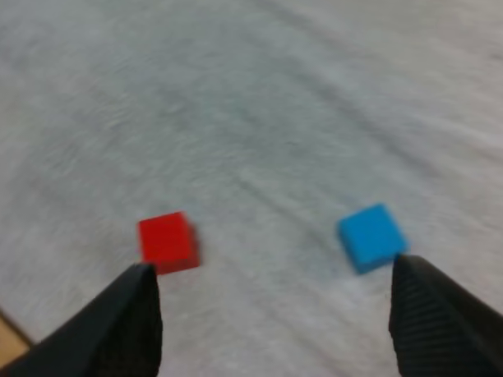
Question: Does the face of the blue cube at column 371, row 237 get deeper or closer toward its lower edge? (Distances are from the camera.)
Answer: closer

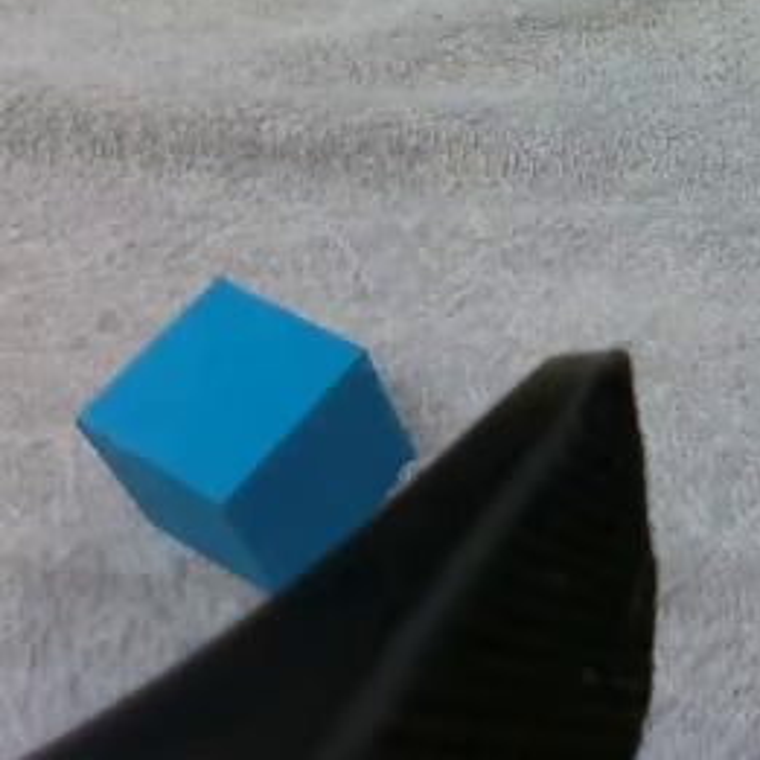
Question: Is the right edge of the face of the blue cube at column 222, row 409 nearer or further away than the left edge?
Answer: nearer

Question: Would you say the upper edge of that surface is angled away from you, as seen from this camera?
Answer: yes

